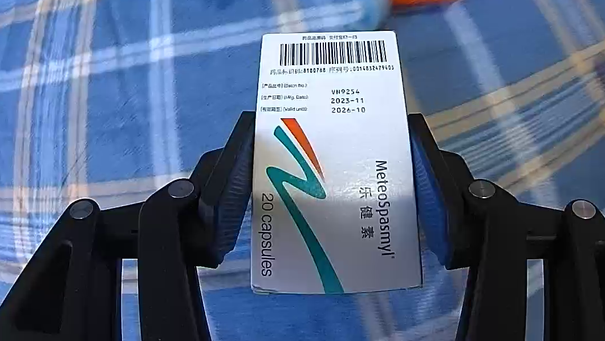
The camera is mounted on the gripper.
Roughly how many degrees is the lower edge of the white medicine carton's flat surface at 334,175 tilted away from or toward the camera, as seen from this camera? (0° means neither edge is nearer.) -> 8 degrees toward
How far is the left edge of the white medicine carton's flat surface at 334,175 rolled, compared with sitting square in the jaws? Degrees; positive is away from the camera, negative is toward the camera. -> -1
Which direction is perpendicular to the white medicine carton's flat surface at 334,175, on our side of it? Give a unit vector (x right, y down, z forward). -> x=-0.06, y=-0.16, z=-0.99
